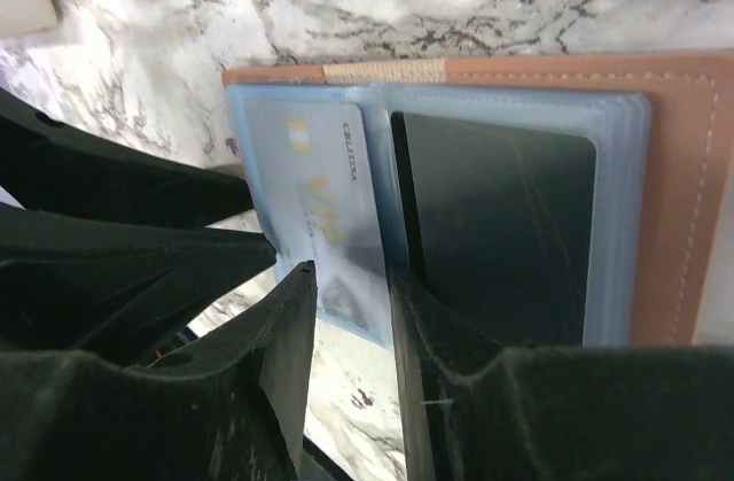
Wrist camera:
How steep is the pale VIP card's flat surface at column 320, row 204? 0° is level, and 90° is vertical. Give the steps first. Normal (right, down, forward): [-0.64, 0.44, -0.63]
Up: [-0.68, 0.44, -0.58]
Result: 3 degrees.
